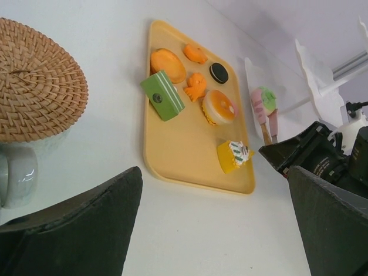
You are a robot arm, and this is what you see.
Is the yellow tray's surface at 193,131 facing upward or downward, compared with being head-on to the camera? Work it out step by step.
Normal (right, down, forward): [0.60, -0.40, -0.69]
Result: upward
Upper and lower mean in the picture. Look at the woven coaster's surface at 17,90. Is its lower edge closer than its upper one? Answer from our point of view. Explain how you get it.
Normal (right, down, forward): [0.60, -0.41, -0.69]
Result: yes
